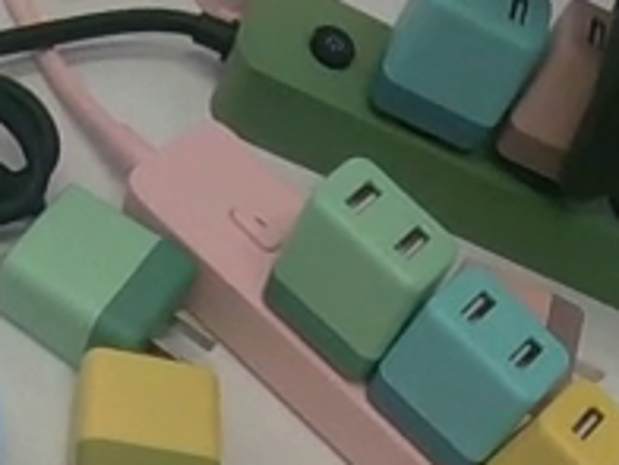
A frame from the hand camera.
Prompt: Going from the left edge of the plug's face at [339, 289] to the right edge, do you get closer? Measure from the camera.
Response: yes

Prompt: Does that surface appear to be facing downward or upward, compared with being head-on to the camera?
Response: downward

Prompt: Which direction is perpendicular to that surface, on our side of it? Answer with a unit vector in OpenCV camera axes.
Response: [-0.59, 0.43, -0.69]

